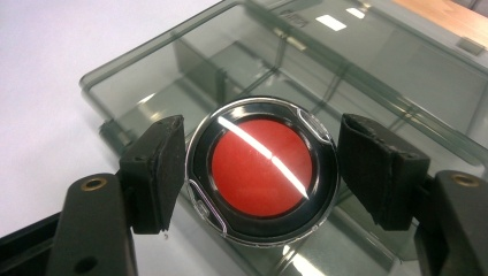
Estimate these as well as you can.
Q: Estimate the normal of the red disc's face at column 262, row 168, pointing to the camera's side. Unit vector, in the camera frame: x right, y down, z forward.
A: [-0.03, -0.34, -0.94]
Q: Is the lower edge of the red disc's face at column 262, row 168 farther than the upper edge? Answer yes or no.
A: no
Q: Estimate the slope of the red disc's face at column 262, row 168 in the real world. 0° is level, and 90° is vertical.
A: 10°
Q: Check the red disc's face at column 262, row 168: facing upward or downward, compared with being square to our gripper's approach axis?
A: up
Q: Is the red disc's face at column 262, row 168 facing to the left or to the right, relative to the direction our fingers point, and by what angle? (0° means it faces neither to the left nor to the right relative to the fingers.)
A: 3° left
